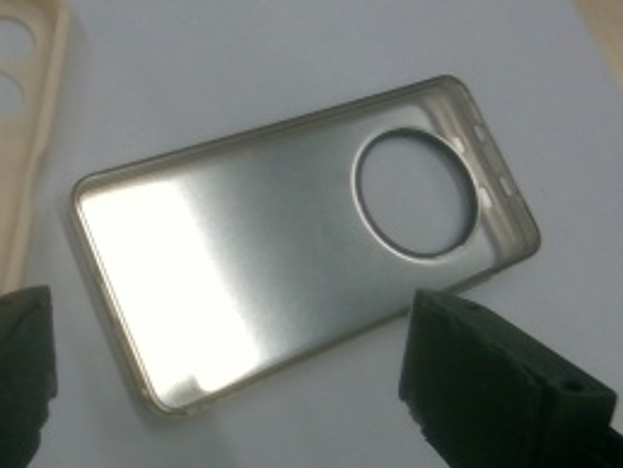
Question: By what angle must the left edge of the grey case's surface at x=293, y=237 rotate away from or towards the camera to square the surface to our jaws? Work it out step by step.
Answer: Normal (right, down, forward): x=0.48, y=-0.29, z=-0.83
Line between the fingertips: x=0.97, y=0.02, z=0.24
Result: turn it 15° away from the camera

